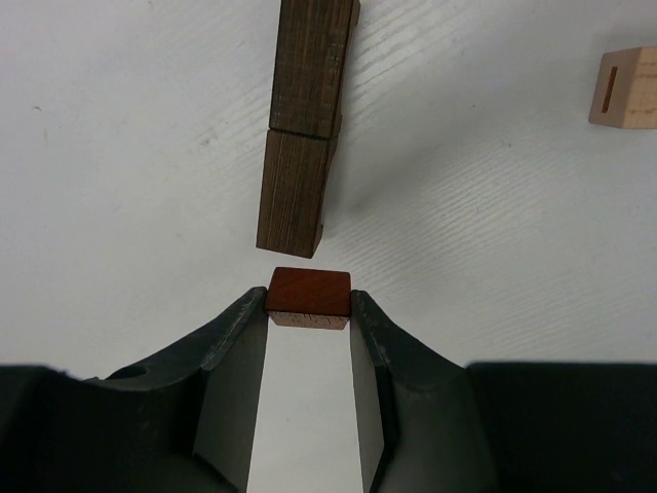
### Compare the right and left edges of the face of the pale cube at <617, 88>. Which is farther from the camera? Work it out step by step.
Normal (right, down, forward): (-0.99, -0.04, 0.13)
Result: Left.

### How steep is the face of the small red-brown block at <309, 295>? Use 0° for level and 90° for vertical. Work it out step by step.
Normal (right, down, forward): (-0.01, -0.74, -0.68)
Up: (-0.14, 0.36, -0.92)
Result: 69°.

